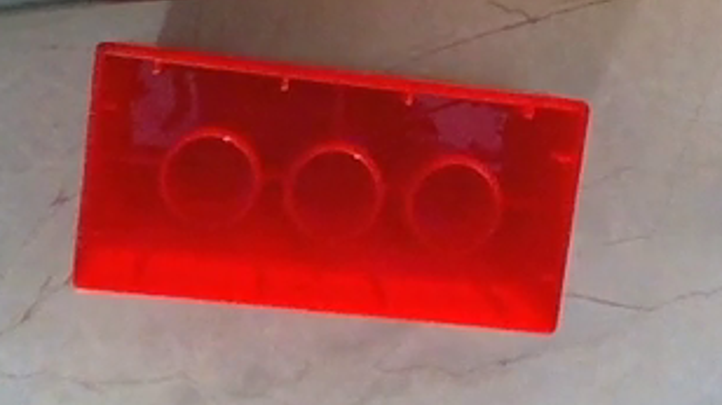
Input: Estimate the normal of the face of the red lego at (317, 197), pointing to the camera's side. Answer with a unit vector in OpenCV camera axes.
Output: x=0.11, y=0.15, z=-0.98
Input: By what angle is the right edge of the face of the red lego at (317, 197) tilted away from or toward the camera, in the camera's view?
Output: 4° away from the camera.
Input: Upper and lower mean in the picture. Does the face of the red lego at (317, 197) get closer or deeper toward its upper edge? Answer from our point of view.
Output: Closer.
